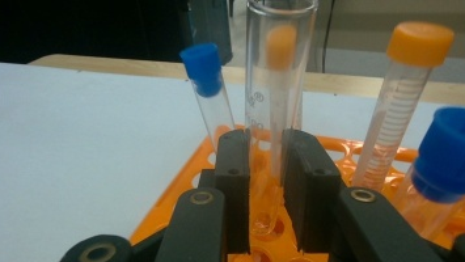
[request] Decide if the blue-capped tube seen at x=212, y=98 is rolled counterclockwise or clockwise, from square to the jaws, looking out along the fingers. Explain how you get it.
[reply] Ends: lower x=226, y=148; upper x=197, y=45
Axis, upper to lower (right, down, forward): x=0.20, y=0.81, z=0.55
Fingers: x=0.04, y=-0.21, z=0.98
Result: counterclockwise
